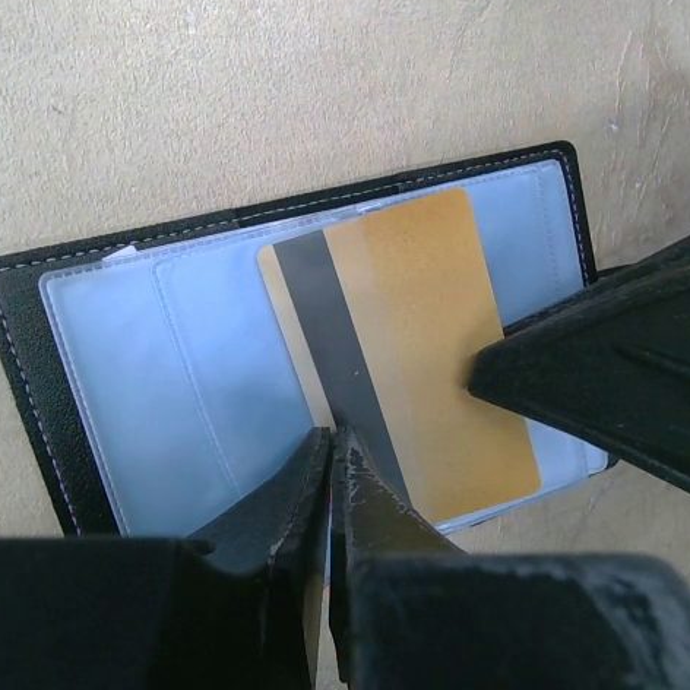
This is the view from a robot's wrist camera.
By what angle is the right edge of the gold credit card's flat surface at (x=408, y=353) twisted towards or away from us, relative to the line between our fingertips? 12° away from us
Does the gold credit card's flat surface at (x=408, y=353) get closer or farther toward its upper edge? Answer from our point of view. closer
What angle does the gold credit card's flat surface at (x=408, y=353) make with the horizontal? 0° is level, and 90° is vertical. 7°
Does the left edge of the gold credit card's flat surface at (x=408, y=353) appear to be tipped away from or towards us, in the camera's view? towards us
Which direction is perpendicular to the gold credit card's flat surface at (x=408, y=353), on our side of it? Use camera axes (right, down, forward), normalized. x=0.19, y=0.17, z=-0.97
